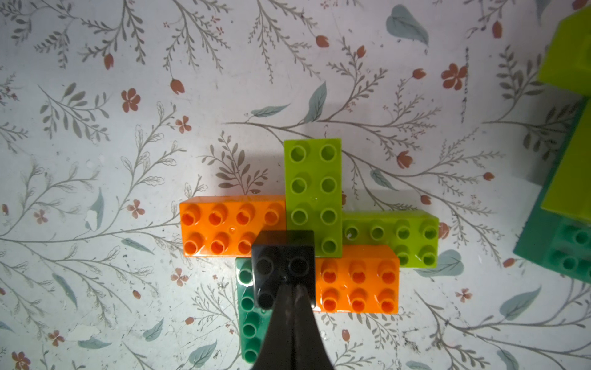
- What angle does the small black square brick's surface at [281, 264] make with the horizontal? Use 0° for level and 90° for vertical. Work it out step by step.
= Normal (right, down, forward): [-0.05, -0.01, -1.00]
Up: [-0.06, 0.12, -0.99]
Result: 7°
